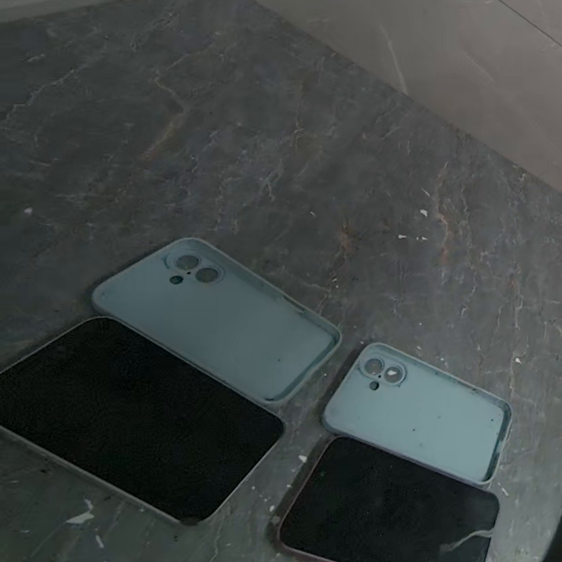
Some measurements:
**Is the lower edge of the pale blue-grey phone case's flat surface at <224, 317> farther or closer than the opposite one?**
Closer

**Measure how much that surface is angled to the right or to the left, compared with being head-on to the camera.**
8° to the right

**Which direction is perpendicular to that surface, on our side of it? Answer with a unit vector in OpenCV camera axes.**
x=0.17, y=-0.58, z=-0.80

